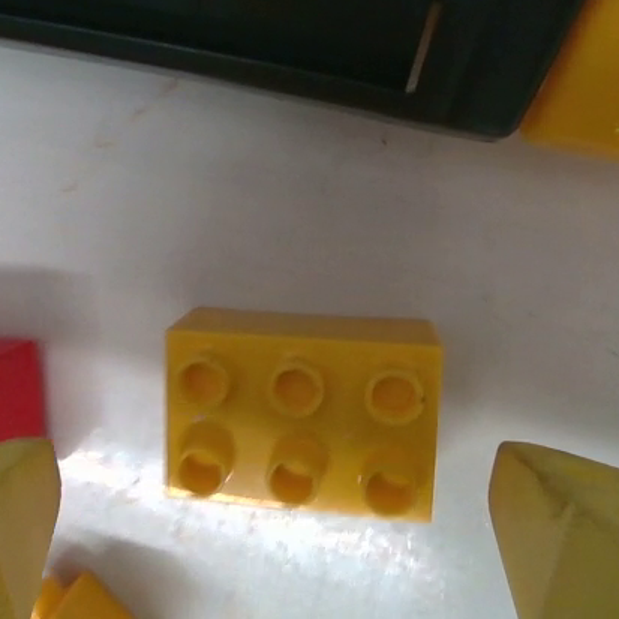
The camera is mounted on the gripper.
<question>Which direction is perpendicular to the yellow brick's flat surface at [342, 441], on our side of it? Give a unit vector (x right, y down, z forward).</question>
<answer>(-0.09, 0.17, -0.98)</answer>
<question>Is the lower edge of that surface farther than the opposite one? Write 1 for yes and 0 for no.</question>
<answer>1</answer>
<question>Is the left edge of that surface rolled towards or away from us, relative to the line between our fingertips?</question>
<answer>Away from us</answer>
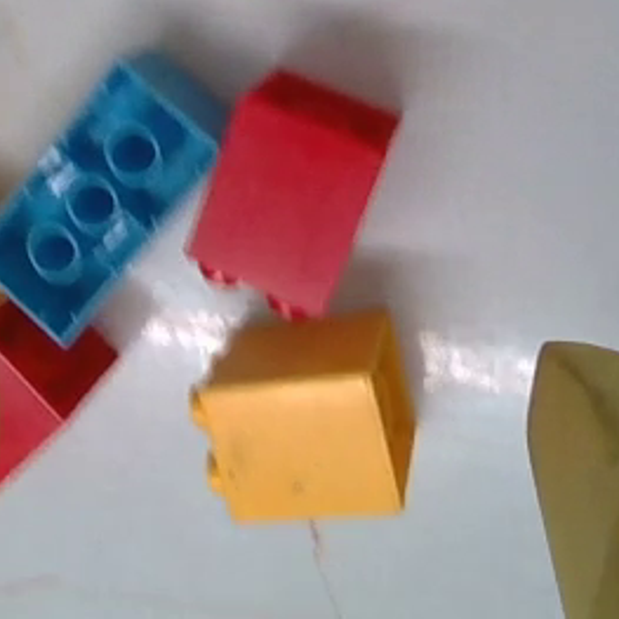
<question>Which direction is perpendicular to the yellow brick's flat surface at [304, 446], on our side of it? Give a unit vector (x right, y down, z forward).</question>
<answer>(-0.20, 0.39, -0.90)</answer>
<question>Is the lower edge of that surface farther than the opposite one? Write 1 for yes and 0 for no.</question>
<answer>1</answer>
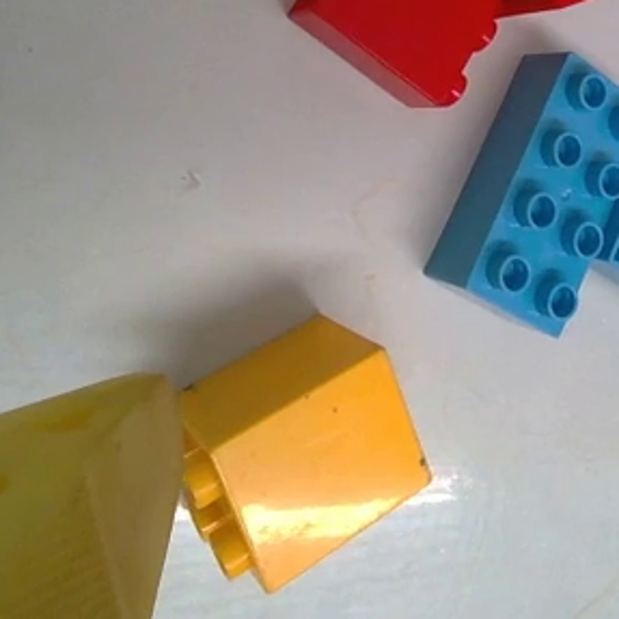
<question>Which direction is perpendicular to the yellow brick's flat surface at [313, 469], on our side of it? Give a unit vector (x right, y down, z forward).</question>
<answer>(0.39, 0.19, -0.90)</answer>
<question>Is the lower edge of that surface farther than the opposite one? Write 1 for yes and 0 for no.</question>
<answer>1</answer>
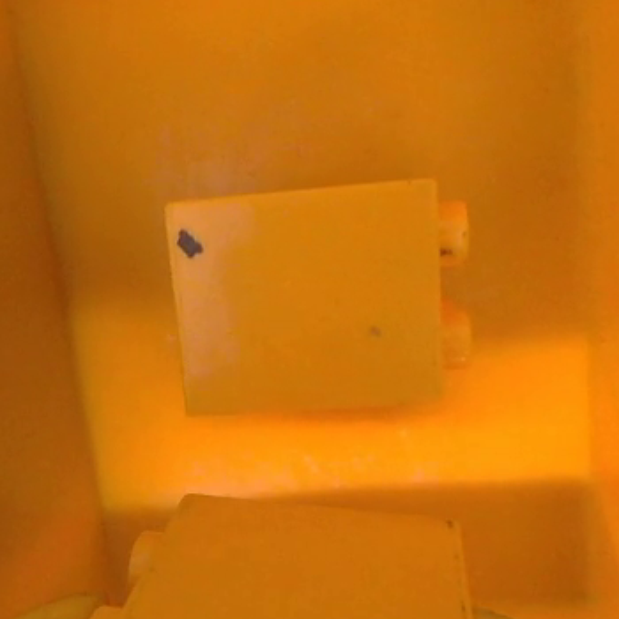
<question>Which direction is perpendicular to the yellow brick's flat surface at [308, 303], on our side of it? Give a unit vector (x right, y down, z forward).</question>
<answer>(-0.04, 0.10, -0.99)</answer>
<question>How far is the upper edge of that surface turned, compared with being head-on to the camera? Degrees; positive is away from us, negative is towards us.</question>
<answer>-5</answer>
